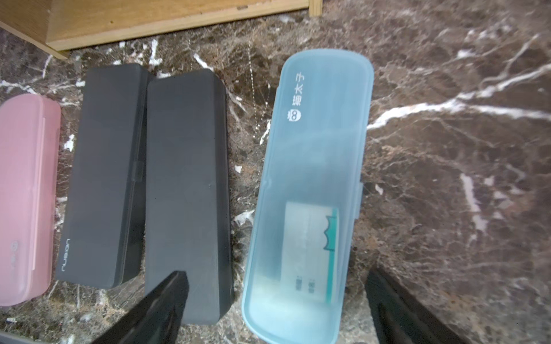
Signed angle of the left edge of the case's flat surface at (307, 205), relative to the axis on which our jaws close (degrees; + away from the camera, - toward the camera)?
12
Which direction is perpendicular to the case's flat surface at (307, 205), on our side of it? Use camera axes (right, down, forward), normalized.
x=-0.19, y=-0.12, z=-0.97
